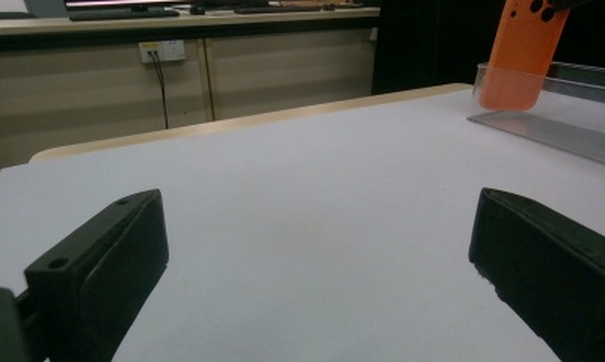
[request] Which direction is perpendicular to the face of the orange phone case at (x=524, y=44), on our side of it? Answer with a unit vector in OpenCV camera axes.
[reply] x=-0.19, y=0.35, z=-0.92
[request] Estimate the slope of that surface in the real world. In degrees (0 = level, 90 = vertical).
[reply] 80°
